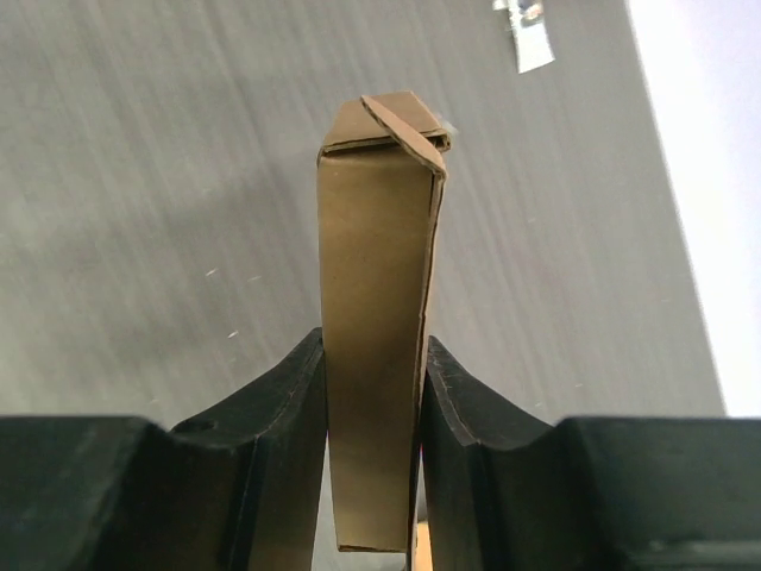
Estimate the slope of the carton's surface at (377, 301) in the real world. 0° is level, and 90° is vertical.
50 degrees
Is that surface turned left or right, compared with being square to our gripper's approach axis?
left
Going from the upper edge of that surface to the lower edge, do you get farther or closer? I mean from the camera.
farther
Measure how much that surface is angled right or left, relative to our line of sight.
9 degrees left
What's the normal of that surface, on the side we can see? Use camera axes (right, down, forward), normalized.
(-0.13, 0.43, -0.89)
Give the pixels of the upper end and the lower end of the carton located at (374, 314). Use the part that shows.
(379, 91) and (368, 551)
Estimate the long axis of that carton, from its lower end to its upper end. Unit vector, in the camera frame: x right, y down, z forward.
(0.03, -0.90, -0.43)
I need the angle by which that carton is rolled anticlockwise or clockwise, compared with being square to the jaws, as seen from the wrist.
1 degree clockwise
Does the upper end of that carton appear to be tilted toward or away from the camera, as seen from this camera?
toward
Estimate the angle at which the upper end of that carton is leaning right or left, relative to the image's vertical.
1 degree right
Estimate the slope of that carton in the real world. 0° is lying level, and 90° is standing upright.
25 degrees
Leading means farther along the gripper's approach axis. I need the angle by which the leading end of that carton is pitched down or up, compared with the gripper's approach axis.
65 degrees up
